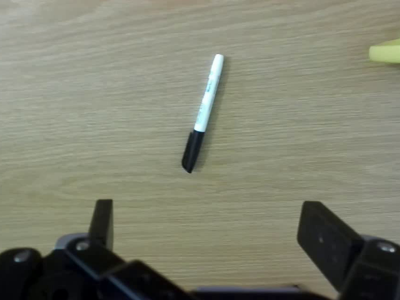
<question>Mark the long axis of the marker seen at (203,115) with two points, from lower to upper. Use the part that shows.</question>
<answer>(186,172) and (222,54)</answer>
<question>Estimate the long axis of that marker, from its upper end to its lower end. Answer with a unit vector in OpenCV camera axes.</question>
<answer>x=-0.29, y=0.94, z=0.20</answer>
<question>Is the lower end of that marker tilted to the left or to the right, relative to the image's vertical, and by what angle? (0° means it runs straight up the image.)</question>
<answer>17 degrees left</answer>
